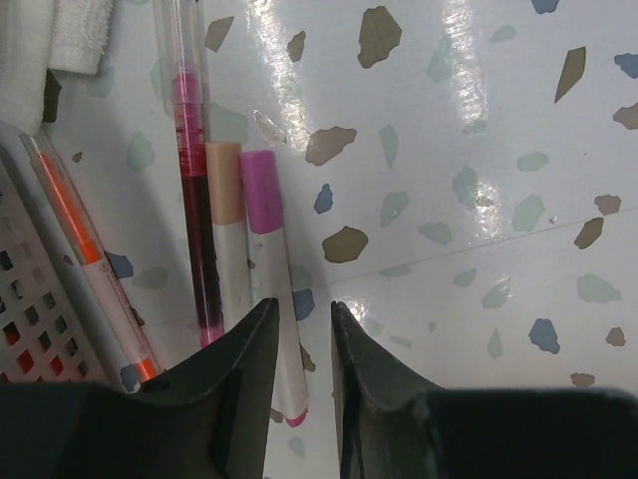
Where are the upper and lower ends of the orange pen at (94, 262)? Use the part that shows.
(31, 132) and (151, 378)
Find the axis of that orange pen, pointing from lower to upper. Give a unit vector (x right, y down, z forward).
[-0.30, -0.92, -0.24]
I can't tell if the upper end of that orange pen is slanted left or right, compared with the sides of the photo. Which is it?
left
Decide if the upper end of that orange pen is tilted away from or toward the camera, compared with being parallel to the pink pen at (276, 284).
away from the camera
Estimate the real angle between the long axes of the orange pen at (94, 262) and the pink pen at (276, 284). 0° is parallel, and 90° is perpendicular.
11°
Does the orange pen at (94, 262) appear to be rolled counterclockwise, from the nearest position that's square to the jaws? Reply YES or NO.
YES
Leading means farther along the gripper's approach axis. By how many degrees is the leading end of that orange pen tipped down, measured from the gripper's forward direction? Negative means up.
-57
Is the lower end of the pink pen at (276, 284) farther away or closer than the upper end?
farther away
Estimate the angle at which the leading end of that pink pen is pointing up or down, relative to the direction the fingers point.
60° up
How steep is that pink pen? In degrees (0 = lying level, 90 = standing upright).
0°
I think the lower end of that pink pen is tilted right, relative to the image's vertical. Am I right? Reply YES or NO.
YES
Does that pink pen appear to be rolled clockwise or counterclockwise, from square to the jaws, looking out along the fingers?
counterclockwise
